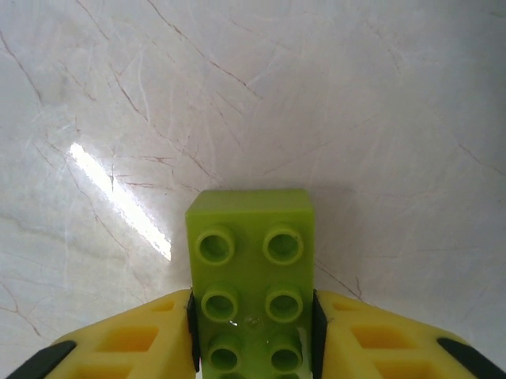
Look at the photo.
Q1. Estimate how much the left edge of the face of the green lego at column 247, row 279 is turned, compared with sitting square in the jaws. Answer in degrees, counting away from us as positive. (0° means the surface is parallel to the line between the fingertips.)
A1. 2

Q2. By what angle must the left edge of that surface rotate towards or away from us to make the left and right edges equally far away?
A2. turn it towards us by 3 deg

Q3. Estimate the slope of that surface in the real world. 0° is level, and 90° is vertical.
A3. 2 deg

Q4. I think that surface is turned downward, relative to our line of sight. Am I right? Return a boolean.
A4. true

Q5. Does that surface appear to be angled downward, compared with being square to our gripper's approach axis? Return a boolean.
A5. false

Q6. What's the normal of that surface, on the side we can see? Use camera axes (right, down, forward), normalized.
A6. (-0.03, 0.24, -0.97)

